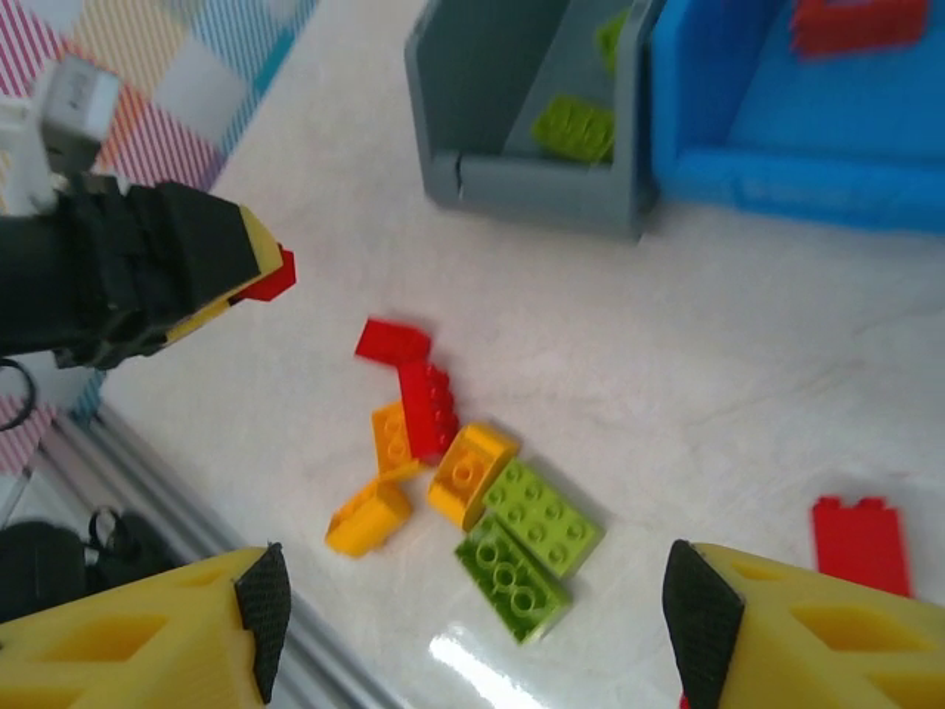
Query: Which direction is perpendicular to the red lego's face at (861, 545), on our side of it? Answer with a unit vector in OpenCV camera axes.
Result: [-0.49, -0.33, -0.80]
